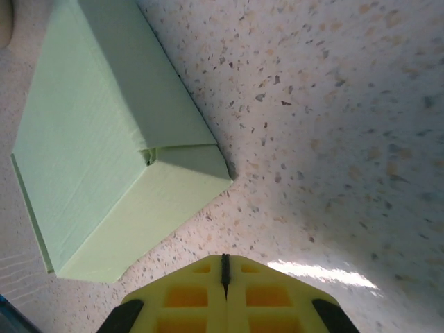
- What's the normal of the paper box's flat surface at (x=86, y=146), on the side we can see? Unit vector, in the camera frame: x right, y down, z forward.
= [-0.63, 0.11, -0.77]
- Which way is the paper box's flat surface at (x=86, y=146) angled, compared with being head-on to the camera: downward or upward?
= down
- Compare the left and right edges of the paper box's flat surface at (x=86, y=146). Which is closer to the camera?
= right
